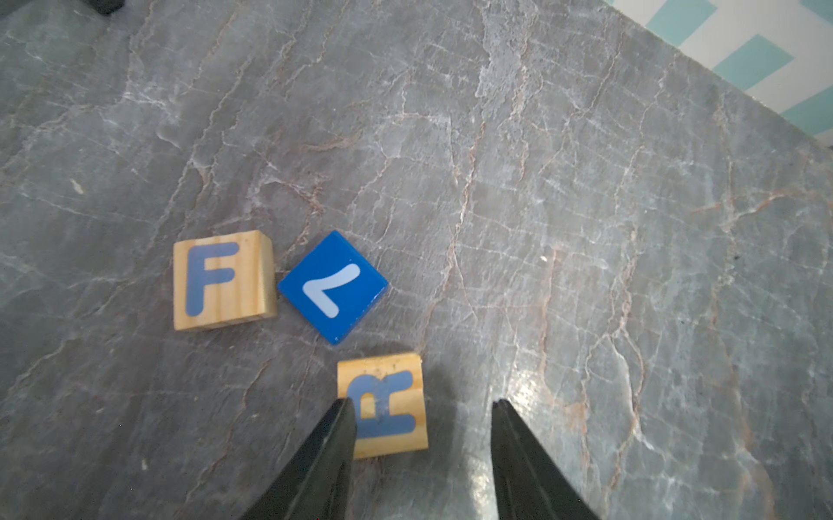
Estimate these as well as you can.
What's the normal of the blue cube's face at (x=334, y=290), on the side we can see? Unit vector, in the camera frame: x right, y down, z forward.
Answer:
[0.12, -0.24, -0.96]
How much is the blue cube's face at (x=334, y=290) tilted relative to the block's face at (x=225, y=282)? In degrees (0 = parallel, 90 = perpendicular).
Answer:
0 deg
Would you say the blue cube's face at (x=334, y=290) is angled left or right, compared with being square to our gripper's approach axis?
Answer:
right
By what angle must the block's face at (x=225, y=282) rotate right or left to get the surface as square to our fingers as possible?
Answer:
turn it 10 deg left
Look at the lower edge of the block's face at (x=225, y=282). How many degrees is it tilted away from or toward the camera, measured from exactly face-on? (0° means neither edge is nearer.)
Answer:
11 deg toward the camera
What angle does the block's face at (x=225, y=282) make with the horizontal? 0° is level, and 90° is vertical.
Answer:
1 deg
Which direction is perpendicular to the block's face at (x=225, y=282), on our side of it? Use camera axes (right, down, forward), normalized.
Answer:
[0.11, -0.23, -0.97]
